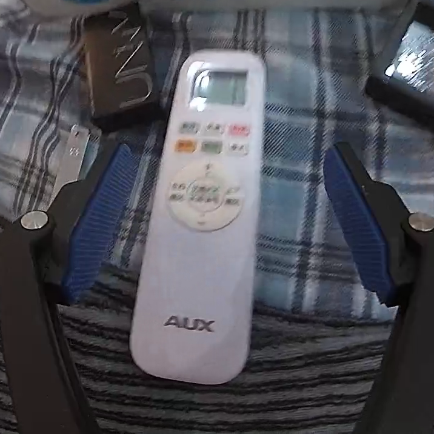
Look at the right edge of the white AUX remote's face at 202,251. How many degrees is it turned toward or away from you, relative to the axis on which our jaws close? 5 degrees toward
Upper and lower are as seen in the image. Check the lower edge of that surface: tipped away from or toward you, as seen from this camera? toward
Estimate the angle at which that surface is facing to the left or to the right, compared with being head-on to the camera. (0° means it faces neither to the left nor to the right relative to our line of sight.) 8 degrees left
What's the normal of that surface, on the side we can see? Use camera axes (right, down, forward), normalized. (-0.09, -0.28, -0.96)
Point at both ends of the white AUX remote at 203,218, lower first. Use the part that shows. 184,381 and 223,49
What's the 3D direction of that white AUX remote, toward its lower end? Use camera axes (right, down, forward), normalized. (-0.10, 0.96, -0.27)
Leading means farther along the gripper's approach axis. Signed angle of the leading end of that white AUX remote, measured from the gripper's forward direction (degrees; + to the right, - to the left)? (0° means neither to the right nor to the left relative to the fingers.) 6
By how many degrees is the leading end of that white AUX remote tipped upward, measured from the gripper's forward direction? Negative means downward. 34
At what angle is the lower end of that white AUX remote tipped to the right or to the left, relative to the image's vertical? 7 degrees left
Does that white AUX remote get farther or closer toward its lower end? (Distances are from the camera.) closer
